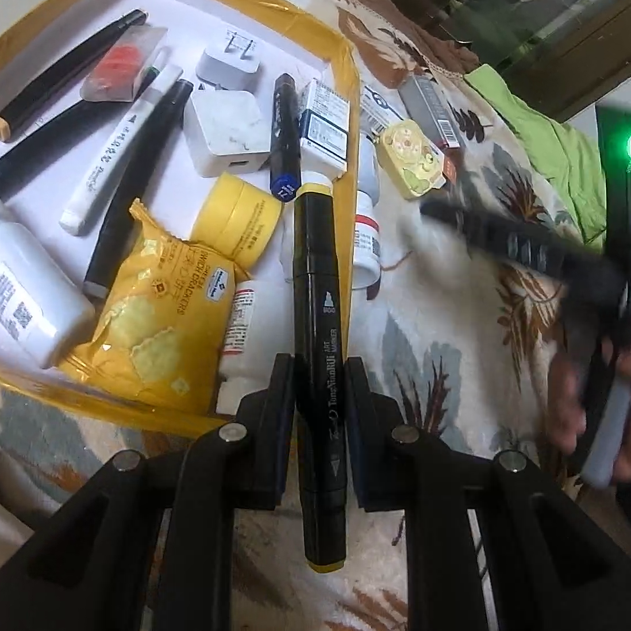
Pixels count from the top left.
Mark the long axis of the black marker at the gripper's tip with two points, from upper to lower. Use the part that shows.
(312, 172) and (326, 572)
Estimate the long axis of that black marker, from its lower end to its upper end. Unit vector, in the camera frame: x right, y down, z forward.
(-0.03, -0.98, 0.18)
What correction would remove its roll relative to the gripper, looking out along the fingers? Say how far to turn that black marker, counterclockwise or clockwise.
turn it 3° clockwise
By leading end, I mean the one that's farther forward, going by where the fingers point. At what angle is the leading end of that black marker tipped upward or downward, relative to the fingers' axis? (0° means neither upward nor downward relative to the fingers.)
57° upward
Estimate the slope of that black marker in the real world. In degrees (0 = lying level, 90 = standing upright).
3°
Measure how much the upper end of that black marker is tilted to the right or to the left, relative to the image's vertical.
2° to the left
